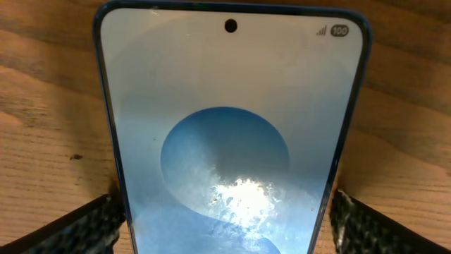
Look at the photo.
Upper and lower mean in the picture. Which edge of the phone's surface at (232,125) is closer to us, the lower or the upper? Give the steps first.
Normal (right, down, forward): [-0.03, 0.39, -0.92]
Result: Upper.

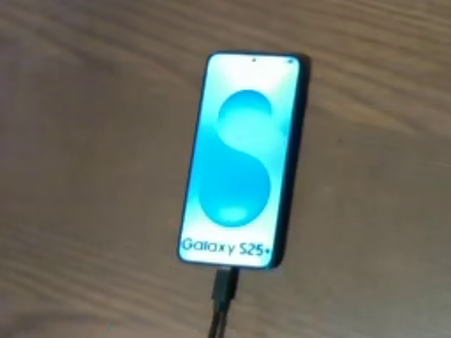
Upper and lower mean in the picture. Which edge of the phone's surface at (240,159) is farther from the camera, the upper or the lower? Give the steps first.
Normal (right, down, forward): [-0.57, -0.28, -0.78]
Result: Upper.

